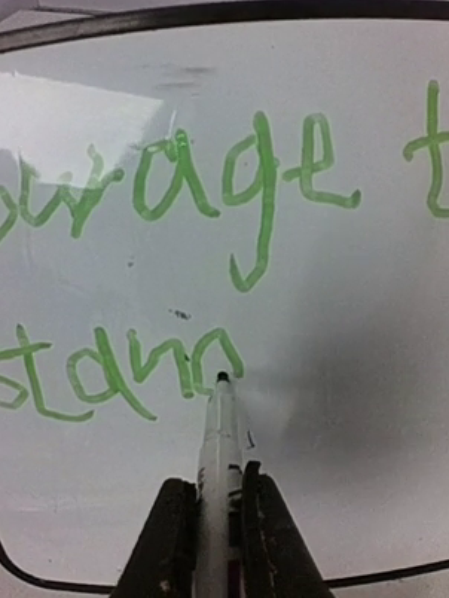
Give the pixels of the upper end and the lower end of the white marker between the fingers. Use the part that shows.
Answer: (221, 372) and (217, 597)
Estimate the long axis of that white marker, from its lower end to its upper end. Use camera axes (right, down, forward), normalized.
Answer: [0.00, -0.25, 0.97]
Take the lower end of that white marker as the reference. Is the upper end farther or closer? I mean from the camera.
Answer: farther
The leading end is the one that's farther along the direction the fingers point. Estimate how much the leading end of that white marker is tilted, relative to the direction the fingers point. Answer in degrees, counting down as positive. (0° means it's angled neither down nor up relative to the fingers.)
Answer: 18
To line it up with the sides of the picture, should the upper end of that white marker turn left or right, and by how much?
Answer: turn it 1° left
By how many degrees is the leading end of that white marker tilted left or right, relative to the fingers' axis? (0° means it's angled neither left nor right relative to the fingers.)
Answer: 1° right
